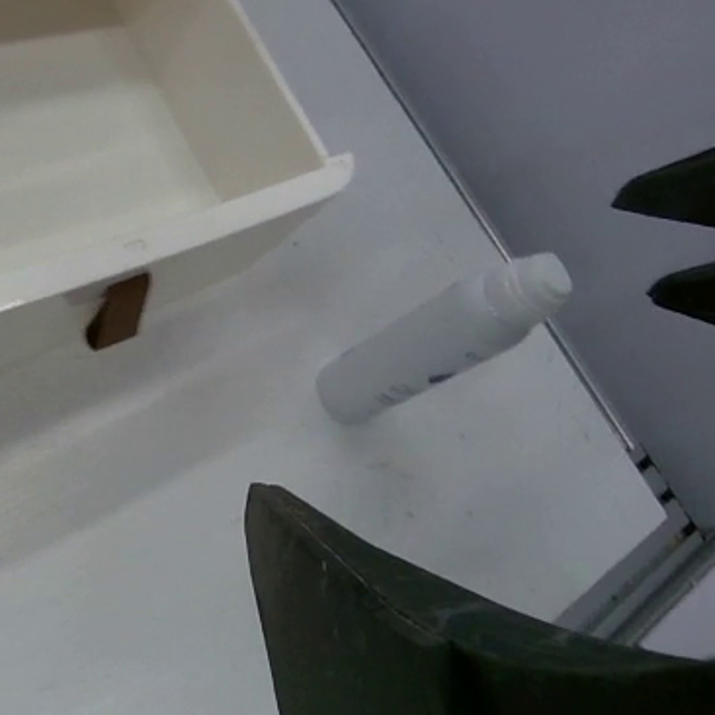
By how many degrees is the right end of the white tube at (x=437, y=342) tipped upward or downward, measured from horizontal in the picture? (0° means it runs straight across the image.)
Up by 29°.

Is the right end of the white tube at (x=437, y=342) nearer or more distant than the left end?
Nearer.

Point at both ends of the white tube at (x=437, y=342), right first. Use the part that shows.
(x=565, y=269) and (x=324, y=405)

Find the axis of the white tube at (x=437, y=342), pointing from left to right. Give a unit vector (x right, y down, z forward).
(0.65, -0.41, -0.64)

